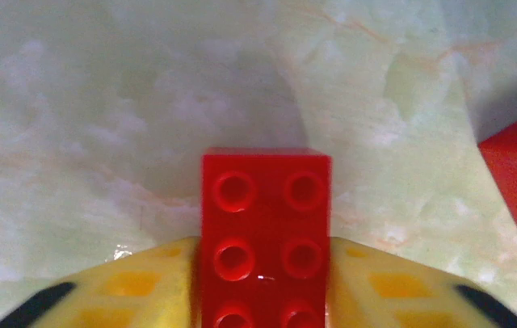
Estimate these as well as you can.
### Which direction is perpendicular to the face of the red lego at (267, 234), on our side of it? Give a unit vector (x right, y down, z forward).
x=0.07, y=0.16, z=-0.98

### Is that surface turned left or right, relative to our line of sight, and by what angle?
6° right

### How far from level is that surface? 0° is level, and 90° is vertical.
1°

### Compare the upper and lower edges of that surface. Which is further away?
Lower

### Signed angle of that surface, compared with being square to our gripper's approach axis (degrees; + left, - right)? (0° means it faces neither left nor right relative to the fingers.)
-6

